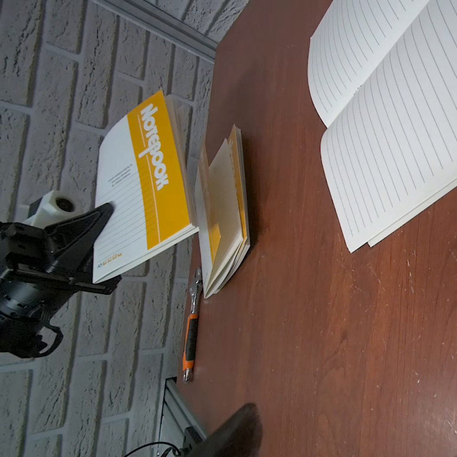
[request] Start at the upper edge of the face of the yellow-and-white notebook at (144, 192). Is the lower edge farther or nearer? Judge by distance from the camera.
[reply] nearer
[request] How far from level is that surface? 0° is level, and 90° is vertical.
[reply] 22 deg
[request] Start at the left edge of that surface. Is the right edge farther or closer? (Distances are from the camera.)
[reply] closer
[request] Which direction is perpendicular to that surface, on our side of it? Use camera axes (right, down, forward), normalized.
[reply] x=-0.76, y=-0.25, z=-0.60
